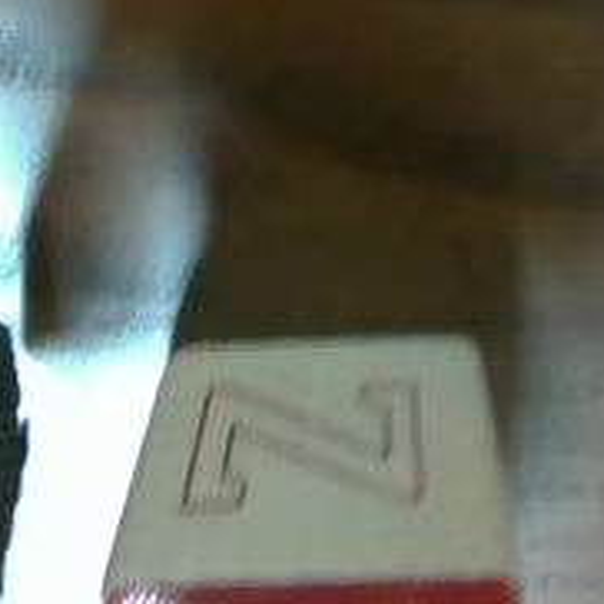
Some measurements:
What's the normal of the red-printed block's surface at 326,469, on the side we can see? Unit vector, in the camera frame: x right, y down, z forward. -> (-0.08, -0.87, -0.49)
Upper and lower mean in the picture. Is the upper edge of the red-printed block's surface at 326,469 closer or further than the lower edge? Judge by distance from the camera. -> further
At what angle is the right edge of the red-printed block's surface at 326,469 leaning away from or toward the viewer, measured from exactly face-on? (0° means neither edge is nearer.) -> 6° toward
